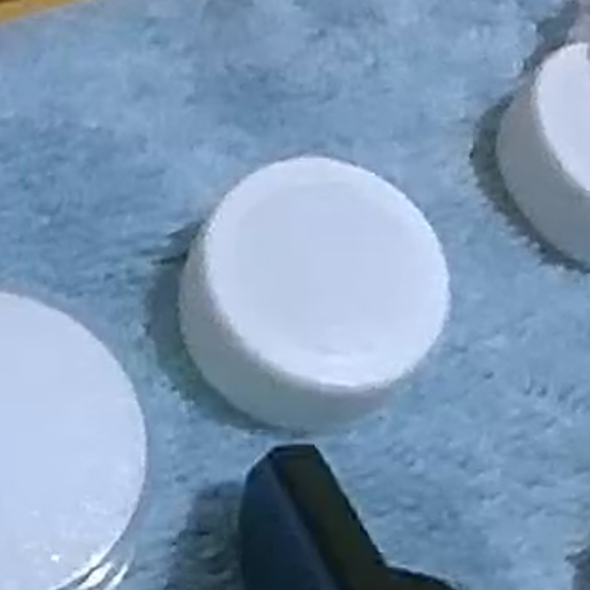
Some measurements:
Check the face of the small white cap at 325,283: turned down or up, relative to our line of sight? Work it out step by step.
Normal (right, down, forward): x=0.28, y=-0.43, z=-0.86
Result: Up.
